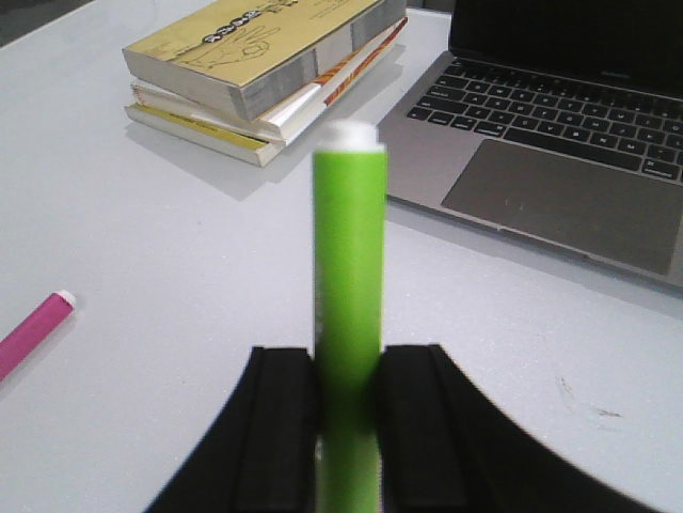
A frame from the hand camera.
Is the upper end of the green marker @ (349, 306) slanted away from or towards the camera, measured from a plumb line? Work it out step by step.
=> Ends: upper (350, 120); lower (348, 512)
Axis, lower to upper (right, down, forward): x=0.00, y=-0.95, z=-0.30
Up: x=-0.10, y=-0.66, z=-0.75
Result: Away from the camera.
